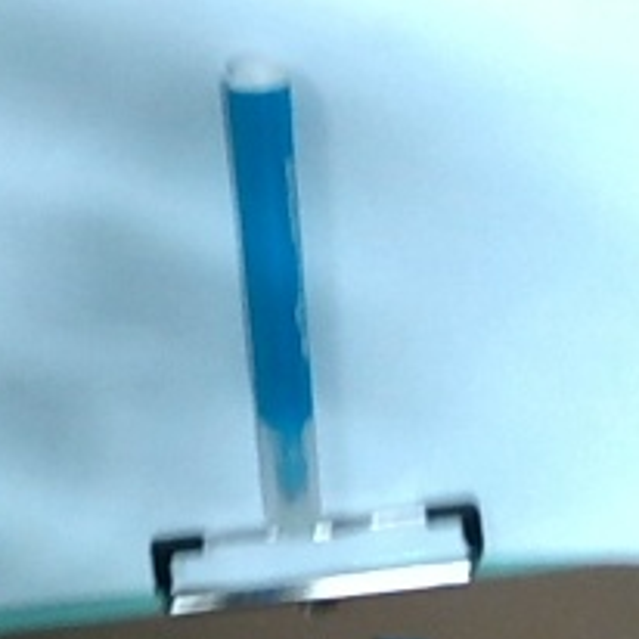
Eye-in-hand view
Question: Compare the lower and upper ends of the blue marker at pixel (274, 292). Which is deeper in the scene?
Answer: Lower

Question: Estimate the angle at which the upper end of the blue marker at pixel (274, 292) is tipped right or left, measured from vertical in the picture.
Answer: 4 degrees left

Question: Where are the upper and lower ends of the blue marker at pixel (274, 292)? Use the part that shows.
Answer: (255, 58) and (292, 530)

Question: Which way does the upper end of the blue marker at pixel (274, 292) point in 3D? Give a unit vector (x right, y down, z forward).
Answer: x=-0.06, y=-0.93, z=-0.36

